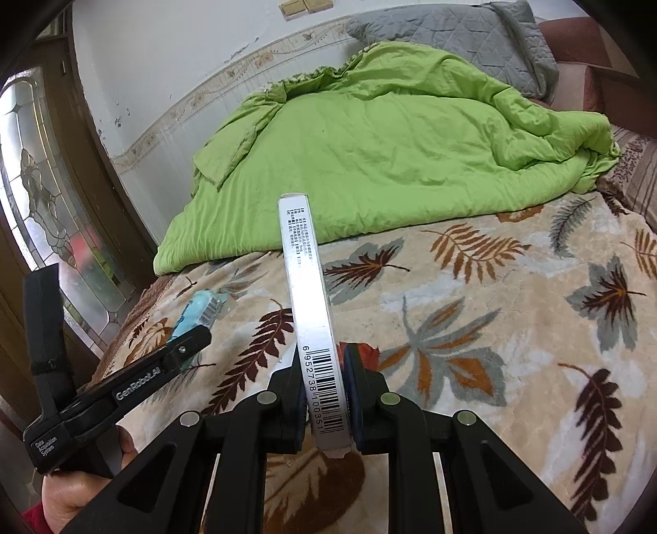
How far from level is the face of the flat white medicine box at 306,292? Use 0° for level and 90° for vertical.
39°
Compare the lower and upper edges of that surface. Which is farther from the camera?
upper
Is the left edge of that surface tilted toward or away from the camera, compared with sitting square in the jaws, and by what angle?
3° away
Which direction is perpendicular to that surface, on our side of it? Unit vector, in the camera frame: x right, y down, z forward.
[-0.03, -0.34, -0.94]
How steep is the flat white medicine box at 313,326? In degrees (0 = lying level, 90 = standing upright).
39°
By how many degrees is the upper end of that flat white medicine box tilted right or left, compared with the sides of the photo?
10° left
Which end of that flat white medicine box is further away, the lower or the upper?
upper
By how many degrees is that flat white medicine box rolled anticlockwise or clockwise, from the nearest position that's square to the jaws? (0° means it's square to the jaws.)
12° anticlockwise
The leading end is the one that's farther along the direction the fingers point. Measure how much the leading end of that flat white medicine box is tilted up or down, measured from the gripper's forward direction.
60° up
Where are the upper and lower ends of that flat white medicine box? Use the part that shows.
292,193 and 337,458
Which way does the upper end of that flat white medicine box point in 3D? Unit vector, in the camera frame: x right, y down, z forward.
[-0.18, -0.93, 0.32]
